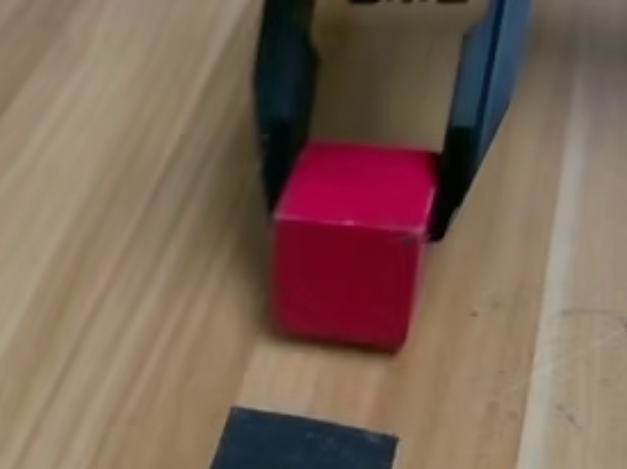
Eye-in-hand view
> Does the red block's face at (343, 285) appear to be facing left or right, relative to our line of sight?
Left
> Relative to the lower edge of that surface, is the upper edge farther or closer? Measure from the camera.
Closer
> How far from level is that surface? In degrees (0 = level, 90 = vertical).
83°
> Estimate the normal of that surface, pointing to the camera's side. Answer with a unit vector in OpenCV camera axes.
[-0.22, 0.52, -0.83]
